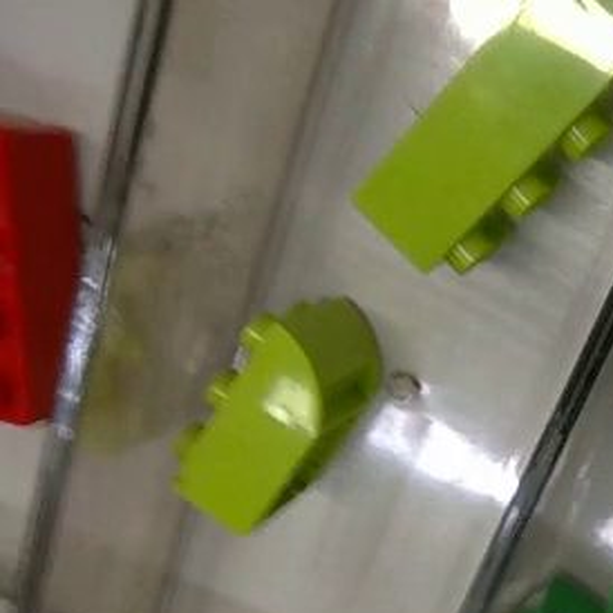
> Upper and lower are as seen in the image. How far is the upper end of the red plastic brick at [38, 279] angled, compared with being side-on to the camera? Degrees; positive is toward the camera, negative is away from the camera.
6
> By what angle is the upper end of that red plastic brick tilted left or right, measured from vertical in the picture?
7° right
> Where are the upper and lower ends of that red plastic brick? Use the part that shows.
[55, 127] and [21, 424]
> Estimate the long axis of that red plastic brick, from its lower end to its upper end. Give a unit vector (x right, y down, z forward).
x=0.22, y=-0.97, z=-0.06
